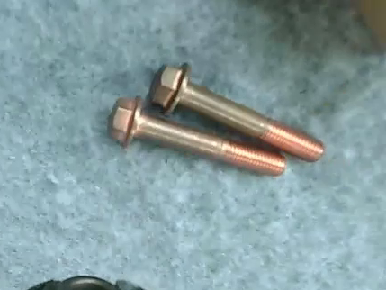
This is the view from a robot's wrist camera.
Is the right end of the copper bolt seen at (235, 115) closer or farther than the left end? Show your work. Ends: right (321, 154); left (154, 78)
Axis, left to right (right, down, forward): x=0.86, y=0.38, z=0.34
Result: farther
